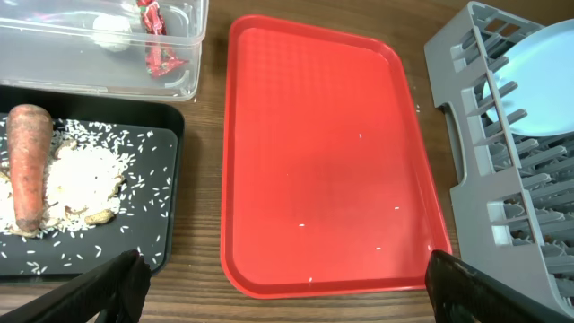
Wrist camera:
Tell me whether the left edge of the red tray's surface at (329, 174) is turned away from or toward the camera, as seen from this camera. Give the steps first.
Normal (right, down, forward): x=0.27, y=-0.40, z=-0.88
Result: toward
